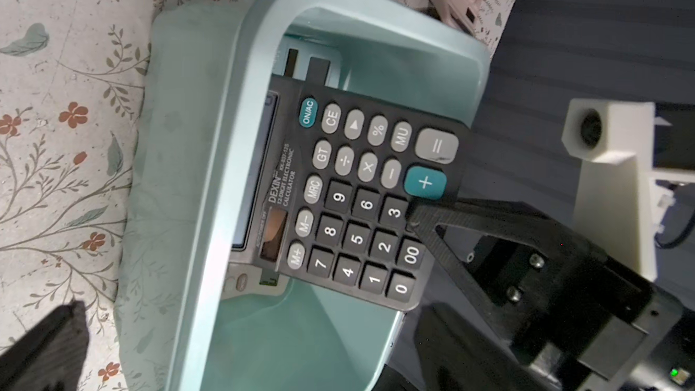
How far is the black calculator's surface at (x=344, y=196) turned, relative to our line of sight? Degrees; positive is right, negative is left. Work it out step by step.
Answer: Normal (right, down, forward): x=0.13, y=0.32, z=-0.94
Result: 7
